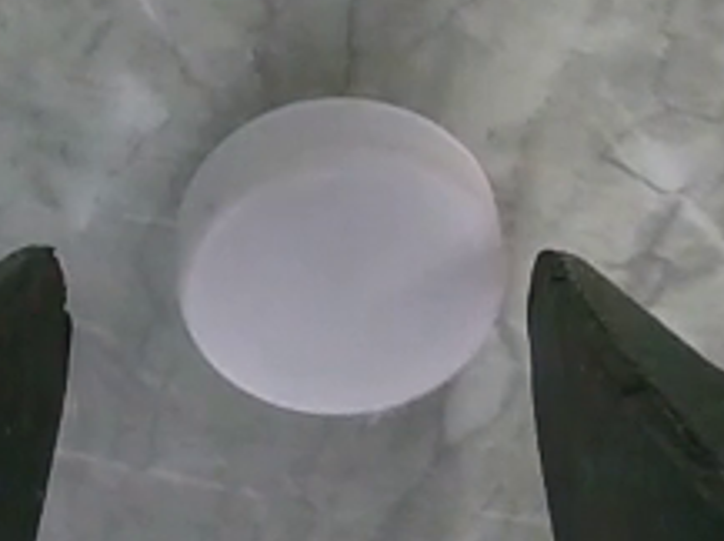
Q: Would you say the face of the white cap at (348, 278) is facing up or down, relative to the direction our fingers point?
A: up
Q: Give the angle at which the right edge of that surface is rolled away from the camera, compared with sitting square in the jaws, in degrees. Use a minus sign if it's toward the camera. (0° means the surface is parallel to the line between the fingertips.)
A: 3
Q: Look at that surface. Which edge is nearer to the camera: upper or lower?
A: upper
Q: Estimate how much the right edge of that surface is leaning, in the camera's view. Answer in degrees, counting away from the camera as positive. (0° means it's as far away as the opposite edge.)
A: 4
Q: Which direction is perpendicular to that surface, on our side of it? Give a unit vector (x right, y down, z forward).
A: x=0.06, y=0.53, z=-0.85
